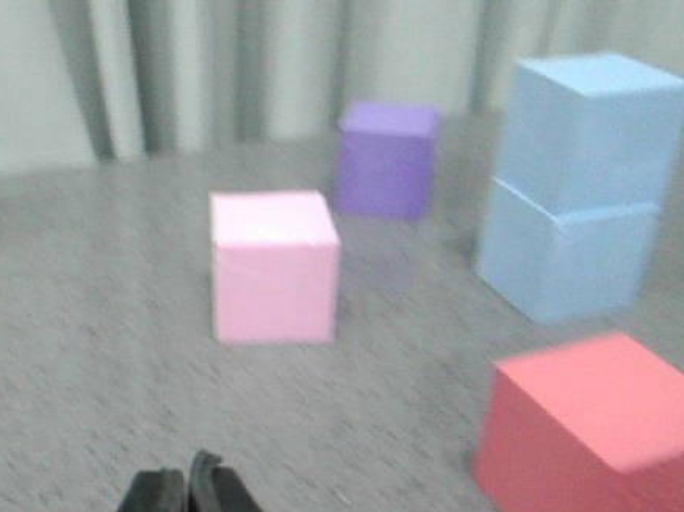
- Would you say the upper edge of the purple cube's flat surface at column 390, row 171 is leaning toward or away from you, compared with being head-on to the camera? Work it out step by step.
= Normal (right, down, forward): (-0.18, 0.45, -0.87)
Result: toward
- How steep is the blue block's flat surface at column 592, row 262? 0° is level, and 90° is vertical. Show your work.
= Normal (right, down, forward): (0.41, 0.43, -0.80)
Up: (0.07, -0.88, -0.47)
Result: 89 deg
